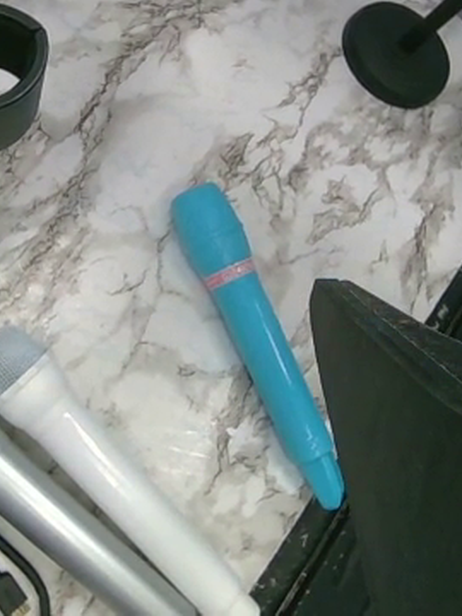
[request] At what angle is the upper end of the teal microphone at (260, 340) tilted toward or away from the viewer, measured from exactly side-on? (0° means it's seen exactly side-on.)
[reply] 6 deg toward the viewer.
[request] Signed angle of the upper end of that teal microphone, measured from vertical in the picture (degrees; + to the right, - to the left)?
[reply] -25
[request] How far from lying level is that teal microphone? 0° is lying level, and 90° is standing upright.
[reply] 4 deg.
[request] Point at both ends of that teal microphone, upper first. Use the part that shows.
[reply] (189, 189) and (340, 507)
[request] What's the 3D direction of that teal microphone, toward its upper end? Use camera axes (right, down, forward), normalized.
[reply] (-0.42, -0.90, -0.05)
